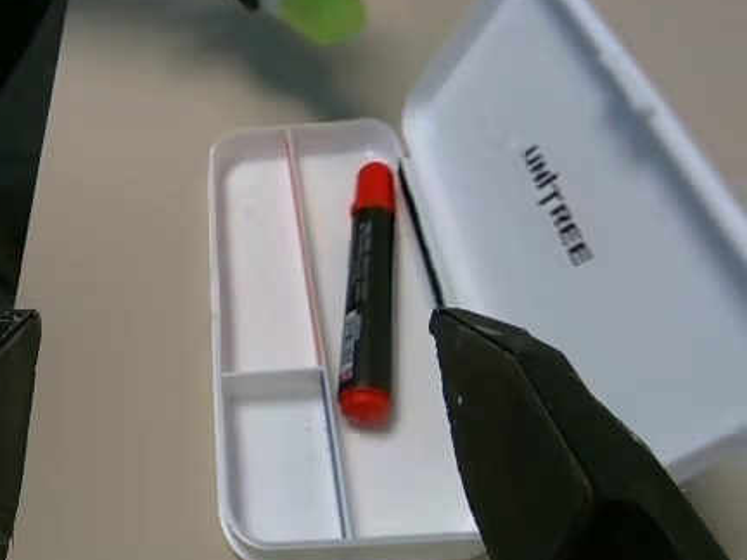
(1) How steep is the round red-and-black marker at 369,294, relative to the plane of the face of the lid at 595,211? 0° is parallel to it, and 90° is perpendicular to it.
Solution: 7 deg
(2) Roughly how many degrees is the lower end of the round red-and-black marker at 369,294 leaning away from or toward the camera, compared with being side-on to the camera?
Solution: 40 deg toward the camera
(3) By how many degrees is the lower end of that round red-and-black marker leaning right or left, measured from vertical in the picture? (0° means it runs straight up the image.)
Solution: 2 deg left
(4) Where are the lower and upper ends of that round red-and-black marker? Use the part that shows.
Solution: 365,424 and 373,163
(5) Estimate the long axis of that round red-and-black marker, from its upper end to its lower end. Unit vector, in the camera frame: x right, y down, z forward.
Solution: (-0.02, 0.77, -0.63)
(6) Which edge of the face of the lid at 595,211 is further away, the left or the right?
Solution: the left edge
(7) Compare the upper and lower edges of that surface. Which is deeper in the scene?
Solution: the upper edge
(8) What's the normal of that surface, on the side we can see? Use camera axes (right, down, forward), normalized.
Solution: (-0.88, -0.21, -0.43)
